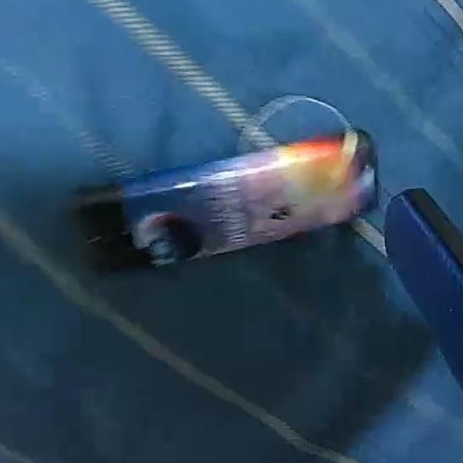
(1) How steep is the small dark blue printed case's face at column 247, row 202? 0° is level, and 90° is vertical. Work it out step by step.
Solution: Normal (right, down, forward): (0.12, 0.38, -0.92)
Up: (0.17, 0.35, -0.92)
Result: 3 deg
